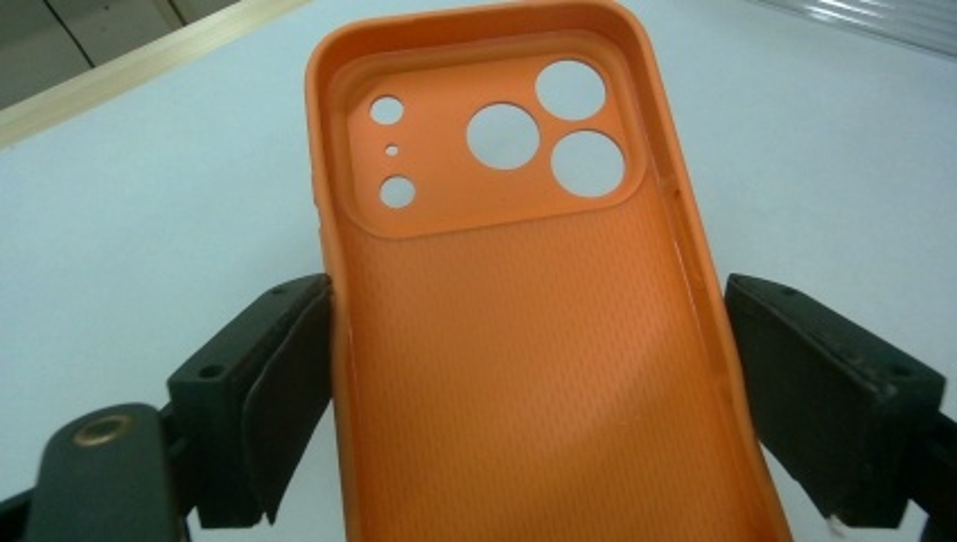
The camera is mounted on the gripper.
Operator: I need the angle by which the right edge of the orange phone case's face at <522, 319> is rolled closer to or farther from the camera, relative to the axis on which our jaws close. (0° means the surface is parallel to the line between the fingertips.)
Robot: 0 degrees
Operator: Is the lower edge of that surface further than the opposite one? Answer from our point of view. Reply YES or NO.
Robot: NO
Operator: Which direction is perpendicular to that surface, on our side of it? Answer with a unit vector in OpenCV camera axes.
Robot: [-0.01, -0.25, -0.97]
